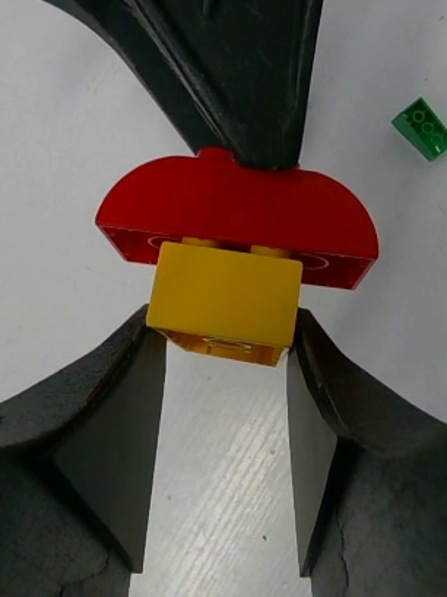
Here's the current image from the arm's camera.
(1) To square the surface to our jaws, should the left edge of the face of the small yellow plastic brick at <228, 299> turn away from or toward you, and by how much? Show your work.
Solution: Normal (right, down, forward): x=-0.06, y=-0.10, z=-0.99
Line between the fingertips: x=1.00, y=0.01, z=-0.05
Result: turn it 1° toward me
